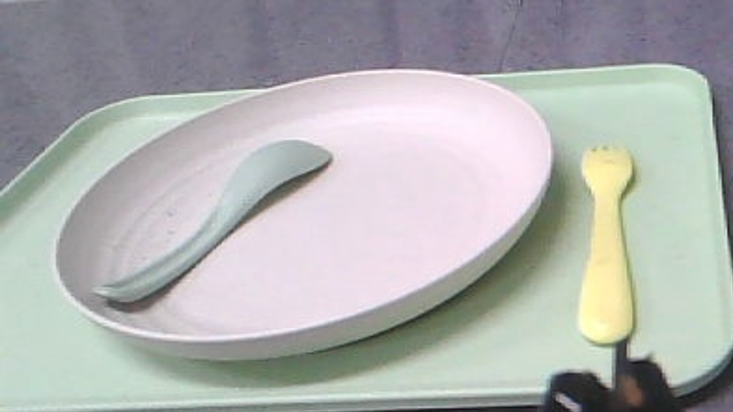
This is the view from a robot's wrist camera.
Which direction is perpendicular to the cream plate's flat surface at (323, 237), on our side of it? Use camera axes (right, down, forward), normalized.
(-0.21, -0.81, -0.55)
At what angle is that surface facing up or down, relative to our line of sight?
54 degrees up
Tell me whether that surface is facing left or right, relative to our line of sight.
left
